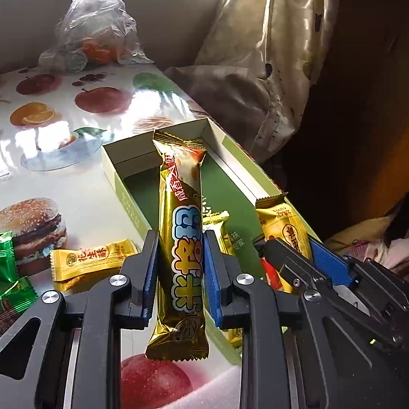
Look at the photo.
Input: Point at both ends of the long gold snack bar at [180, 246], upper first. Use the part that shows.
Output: [181, 130] and [178, 360]
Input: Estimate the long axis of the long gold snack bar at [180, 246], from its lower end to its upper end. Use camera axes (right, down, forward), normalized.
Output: [-0.03, -0.93, 0.37]
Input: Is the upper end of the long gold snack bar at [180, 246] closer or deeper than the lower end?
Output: Deeper.
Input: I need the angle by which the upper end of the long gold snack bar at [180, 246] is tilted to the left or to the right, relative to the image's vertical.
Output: To the right by 1°.
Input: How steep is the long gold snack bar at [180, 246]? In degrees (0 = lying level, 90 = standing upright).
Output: 11°.
